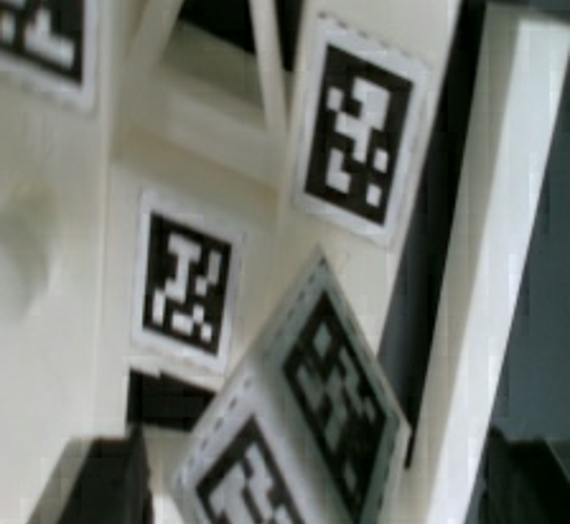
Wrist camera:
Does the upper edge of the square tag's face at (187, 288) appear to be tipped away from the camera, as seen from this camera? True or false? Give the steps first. Normal (right, down, forward): x=-0.03, y=0.40, z=-0.91
Result: False.
